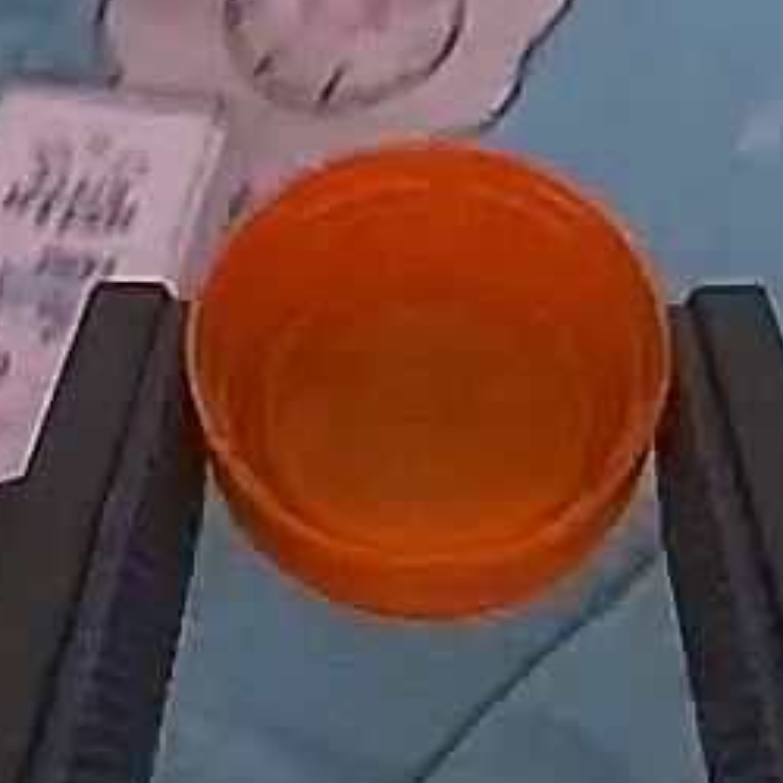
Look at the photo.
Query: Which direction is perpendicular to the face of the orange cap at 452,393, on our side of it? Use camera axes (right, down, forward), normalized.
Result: [-0.07, -0.31, -0.95]
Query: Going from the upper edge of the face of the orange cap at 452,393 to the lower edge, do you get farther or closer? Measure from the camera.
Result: closer
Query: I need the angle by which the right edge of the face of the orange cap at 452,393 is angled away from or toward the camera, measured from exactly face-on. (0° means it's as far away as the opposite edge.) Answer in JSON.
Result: {"direction": "toward", "degrees": 2}
